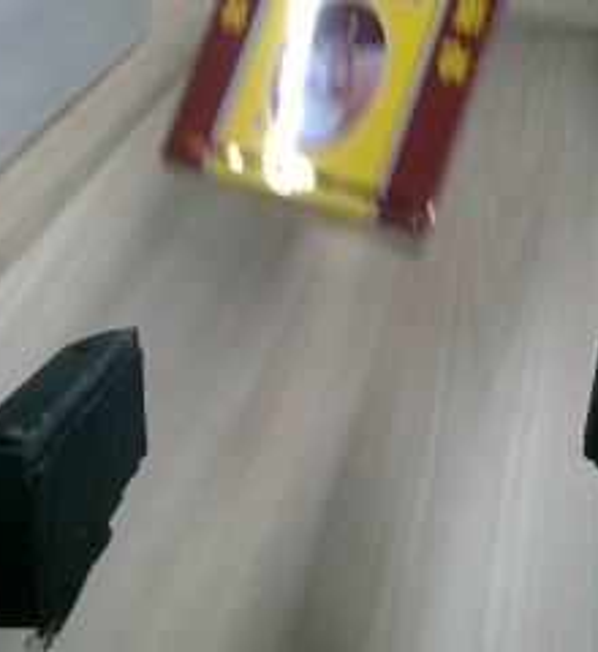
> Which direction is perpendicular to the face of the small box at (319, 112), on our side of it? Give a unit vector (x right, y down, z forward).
x=-0.15, y=0.00, z=-0.99
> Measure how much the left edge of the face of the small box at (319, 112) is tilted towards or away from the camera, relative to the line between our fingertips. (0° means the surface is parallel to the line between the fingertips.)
Away from the camera by 7 deg
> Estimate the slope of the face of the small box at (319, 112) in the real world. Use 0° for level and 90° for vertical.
38 deg
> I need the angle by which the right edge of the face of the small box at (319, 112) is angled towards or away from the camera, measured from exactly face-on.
Towards the camera by 7 deg
